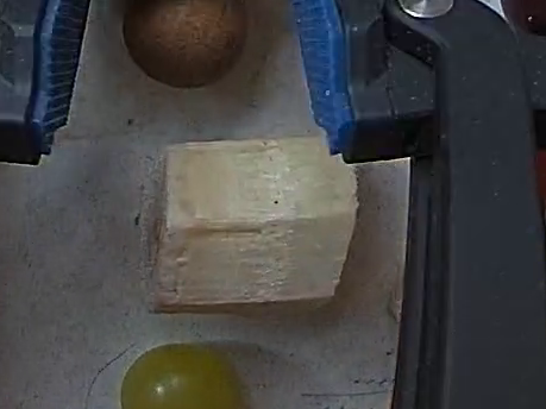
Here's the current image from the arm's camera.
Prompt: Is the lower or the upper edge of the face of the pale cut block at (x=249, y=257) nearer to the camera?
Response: Upper

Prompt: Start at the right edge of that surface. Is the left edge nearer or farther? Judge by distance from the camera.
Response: Nearer

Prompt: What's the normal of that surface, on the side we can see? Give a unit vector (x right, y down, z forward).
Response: (0.28, 0.40, -0.87)

